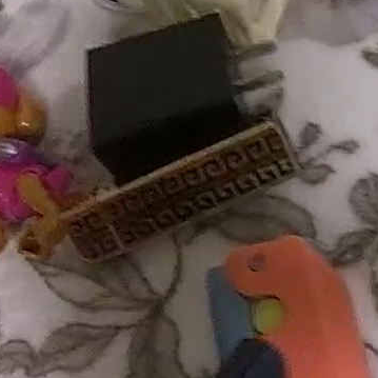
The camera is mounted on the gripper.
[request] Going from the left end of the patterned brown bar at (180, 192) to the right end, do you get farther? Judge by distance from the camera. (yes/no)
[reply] no
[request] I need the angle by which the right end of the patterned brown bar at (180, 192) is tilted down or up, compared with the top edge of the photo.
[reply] up by 25°
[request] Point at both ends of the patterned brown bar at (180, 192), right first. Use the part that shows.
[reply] (290, 142) and (72, 244)
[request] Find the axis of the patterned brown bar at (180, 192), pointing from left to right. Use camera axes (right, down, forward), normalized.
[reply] (0.89, -0.39, -0.23)
